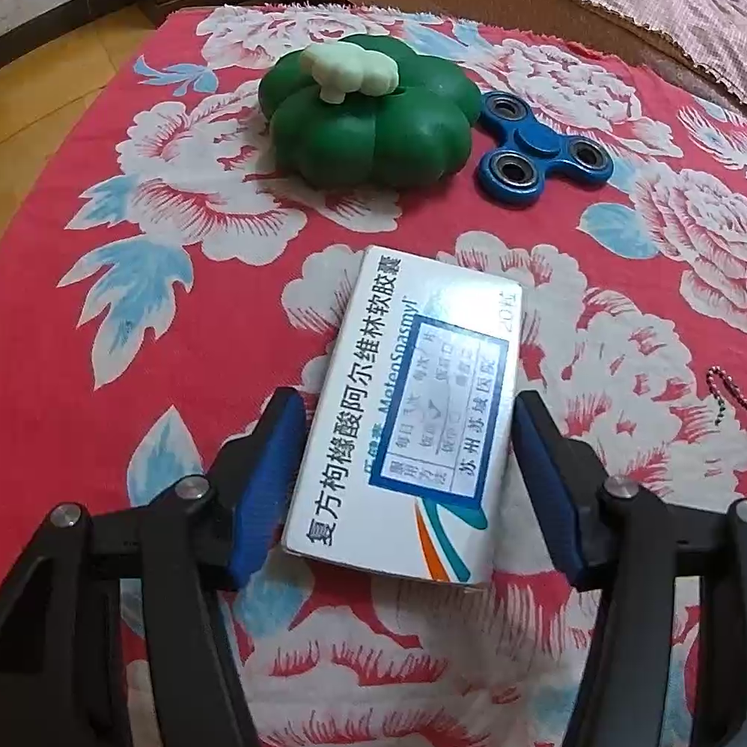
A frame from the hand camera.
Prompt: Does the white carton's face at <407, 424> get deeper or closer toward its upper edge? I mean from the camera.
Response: deeper

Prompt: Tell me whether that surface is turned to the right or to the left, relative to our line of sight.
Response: right

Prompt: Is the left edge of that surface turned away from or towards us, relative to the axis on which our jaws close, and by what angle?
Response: 8° towards

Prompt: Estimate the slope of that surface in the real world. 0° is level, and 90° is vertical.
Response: 2°

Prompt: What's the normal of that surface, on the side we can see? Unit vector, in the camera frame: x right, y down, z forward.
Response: [0.07, -0.34, -0.94]

